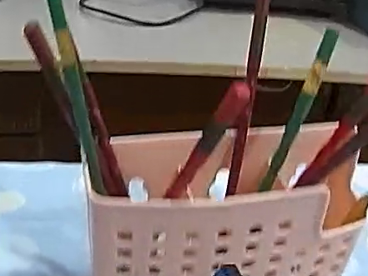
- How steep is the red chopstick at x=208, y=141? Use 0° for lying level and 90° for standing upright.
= 67°.
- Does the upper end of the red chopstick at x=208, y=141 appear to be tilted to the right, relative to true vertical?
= Yep.
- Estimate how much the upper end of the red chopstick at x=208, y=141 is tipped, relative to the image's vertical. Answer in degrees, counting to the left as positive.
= -34
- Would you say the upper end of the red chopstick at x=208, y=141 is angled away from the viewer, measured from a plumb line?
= Nope.
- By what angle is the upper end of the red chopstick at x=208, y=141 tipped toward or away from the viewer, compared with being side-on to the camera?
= Toward by 44°.
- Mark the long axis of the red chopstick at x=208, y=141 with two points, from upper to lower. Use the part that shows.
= x=246, y=83 and x=168, y=199
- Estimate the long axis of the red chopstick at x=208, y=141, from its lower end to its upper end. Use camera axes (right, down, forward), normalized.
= (0.37, -0.61, -0.70)
